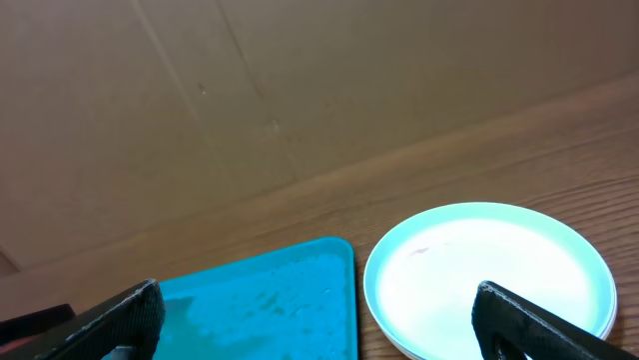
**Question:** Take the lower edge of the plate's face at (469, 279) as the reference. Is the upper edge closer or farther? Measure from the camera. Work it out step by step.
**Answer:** Normal (right, down, forward): x=-0.37, y=-0.83, z=-0.43
Result: farther

